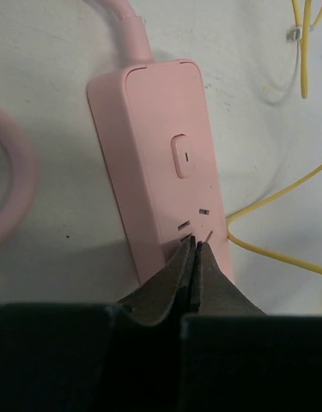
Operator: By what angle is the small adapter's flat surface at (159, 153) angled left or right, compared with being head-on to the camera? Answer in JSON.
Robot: {"direction": "right", "degrees": 41}
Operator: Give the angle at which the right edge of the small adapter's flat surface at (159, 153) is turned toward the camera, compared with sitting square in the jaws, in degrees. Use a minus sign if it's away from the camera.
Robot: -50
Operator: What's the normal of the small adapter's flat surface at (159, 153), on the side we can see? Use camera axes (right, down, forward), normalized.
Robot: (0.65, 0.14, -0.74)
